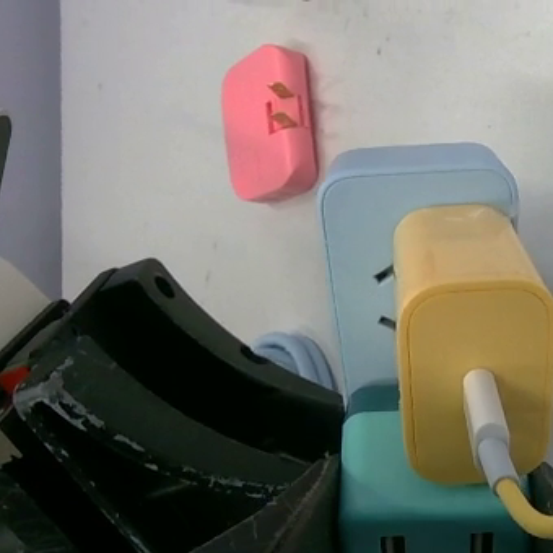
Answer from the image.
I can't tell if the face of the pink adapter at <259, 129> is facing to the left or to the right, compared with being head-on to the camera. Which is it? Left
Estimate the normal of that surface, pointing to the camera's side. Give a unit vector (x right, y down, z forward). x=-0.82, y=0.05, z=-0.58
